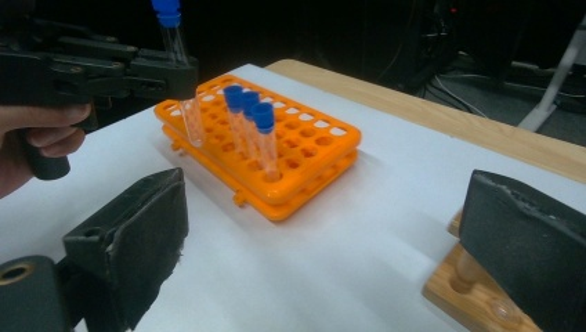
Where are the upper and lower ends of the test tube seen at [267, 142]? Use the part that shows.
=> [262, 102] and [272, 181]
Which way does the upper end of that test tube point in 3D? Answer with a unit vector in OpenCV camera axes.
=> (-0.04, -0.72, -0.69)
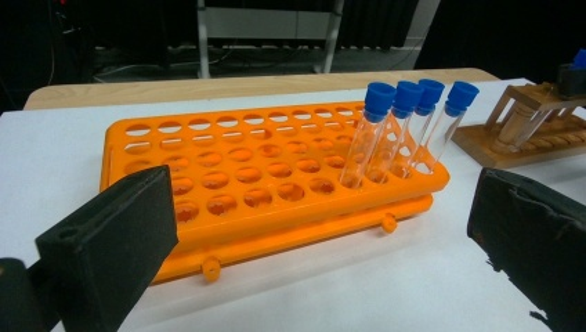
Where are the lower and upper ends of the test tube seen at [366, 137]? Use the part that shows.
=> [347, 187] and [385, 84]
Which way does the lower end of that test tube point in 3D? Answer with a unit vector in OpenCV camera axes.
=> (-0.13, 0.73, 0.67)
